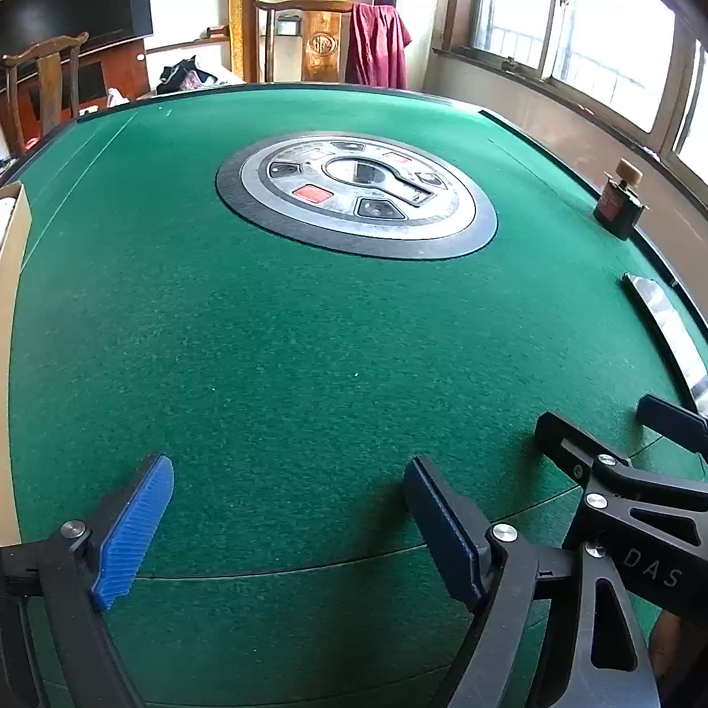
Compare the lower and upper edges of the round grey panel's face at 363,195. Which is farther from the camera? the upper edge
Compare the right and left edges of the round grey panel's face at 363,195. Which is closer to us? the left edge
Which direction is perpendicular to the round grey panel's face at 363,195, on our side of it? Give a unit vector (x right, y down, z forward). (0.16, -0.58, -0.80)
